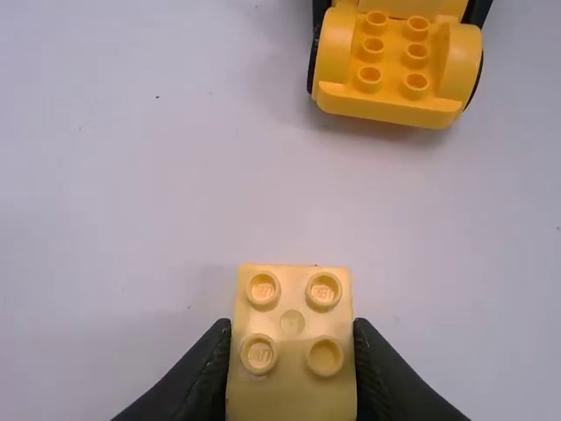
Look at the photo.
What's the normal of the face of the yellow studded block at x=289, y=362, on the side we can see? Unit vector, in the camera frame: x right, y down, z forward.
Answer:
[-0.04, -0.38, -0.92]
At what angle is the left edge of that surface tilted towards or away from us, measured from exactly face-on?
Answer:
Away from us by 1 degree
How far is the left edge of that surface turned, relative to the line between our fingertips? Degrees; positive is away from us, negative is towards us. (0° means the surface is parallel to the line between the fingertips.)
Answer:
1
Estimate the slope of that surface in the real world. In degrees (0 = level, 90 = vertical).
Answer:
5 degrees
